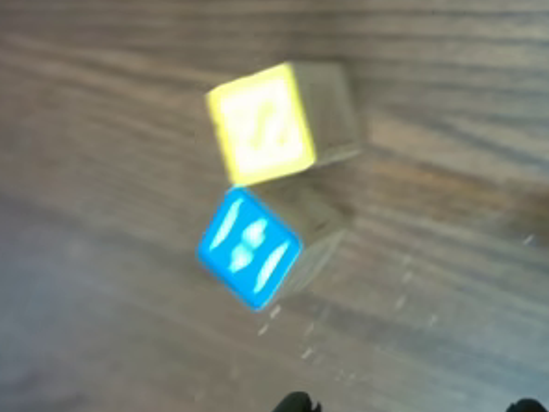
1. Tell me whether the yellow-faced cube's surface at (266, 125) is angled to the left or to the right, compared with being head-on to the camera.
left
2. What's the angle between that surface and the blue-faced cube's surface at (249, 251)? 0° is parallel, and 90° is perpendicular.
2 degrees
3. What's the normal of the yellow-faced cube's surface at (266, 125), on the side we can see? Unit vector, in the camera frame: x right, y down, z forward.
x=-0.58, y=0.24, z=-0.77
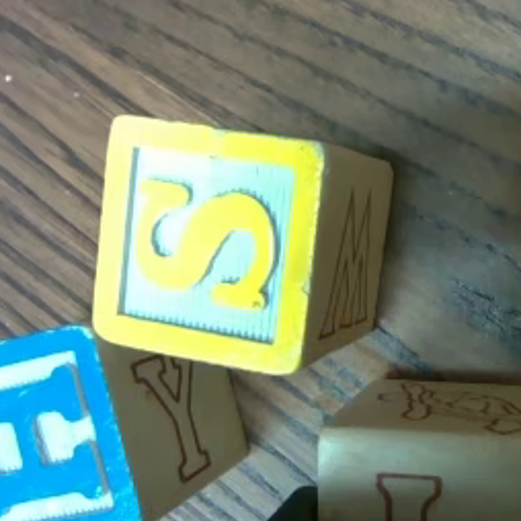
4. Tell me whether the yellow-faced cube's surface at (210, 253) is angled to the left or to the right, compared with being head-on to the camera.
left
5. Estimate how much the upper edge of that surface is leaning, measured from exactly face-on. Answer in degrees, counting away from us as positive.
-2
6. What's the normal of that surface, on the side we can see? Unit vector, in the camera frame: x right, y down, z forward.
x=-0.44, y=0.04, z=-0.90
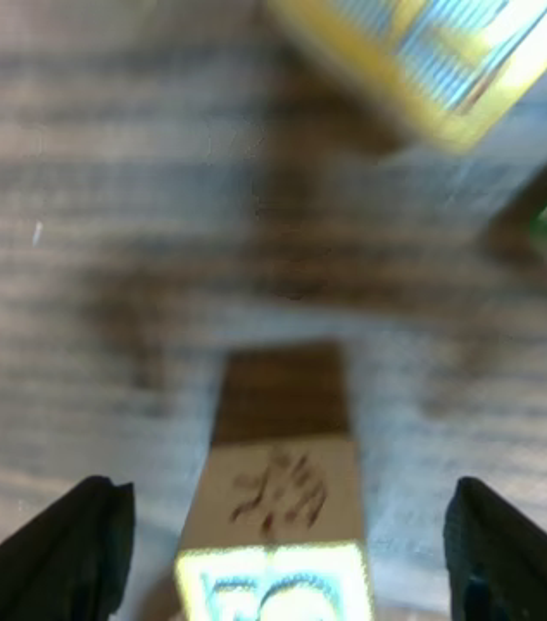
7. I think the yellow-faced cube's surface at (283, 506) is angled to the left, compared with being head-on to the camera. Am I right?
yes
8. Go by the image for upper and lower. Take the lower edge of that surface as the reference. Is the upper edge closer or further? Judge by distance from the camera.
further
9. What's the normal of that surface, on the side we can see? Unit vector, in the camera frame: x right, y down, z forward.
x=-0.13, y=-0.95, z=-0.27
